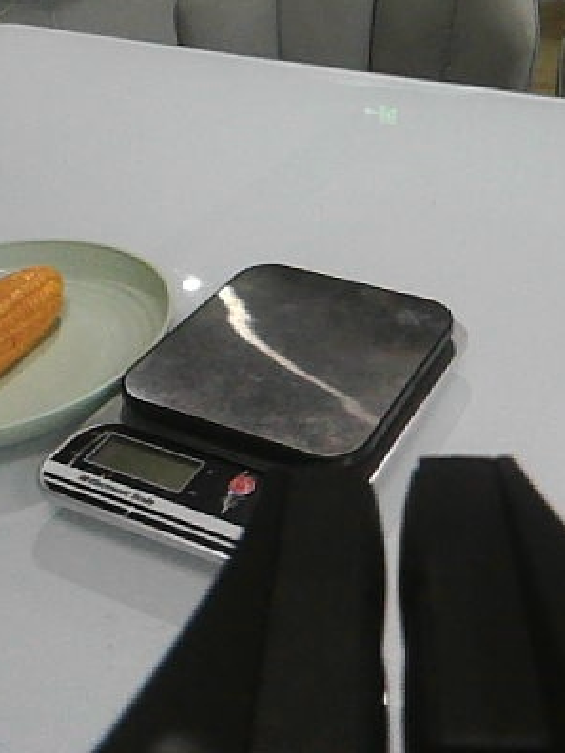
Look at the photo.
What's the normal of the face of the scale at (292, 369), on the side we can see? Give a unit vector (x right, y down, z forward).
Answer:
[-0.07, -0.79, -0.61]
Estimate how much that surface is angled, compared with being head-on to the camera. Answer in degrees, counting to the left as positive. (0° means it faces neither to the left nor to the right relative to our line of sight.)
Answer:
6
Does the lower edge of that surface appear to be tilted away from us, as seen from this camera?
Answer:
no
